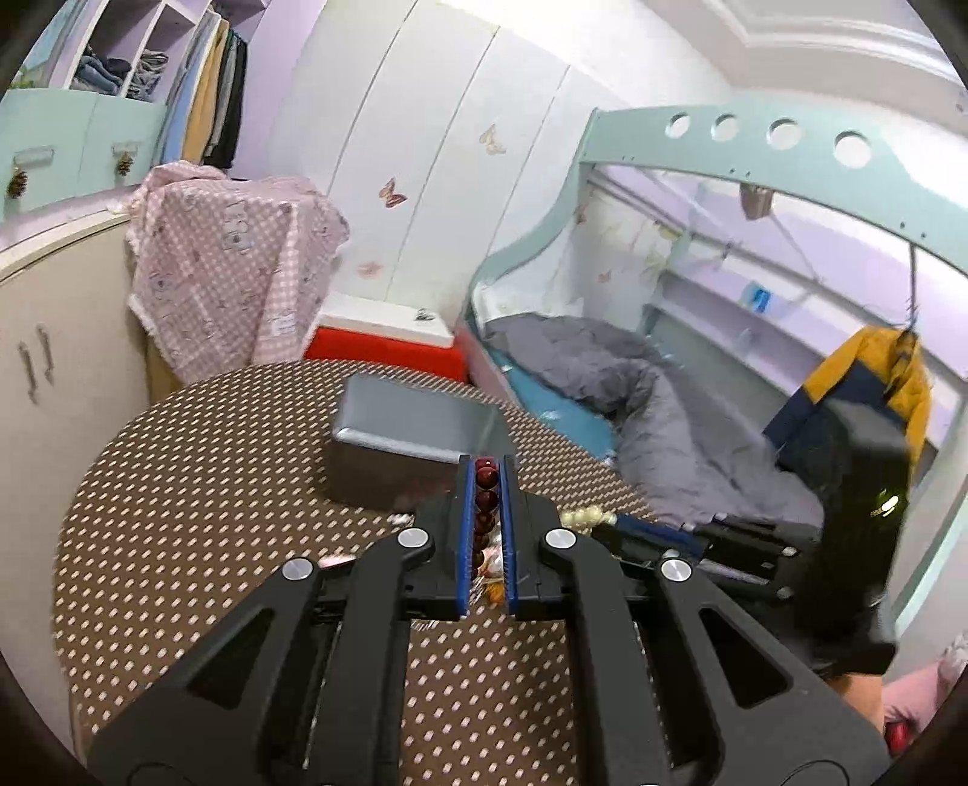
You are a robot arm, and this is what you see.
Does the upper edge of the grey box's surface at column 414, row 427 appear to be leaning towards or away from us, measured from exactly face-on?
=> away from us
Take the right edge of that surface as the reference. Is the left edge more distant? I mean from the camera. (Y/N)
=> N
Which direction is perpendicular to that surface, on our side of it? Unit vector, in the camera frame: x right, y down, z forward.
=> (0.33, -0.84, -0.43)
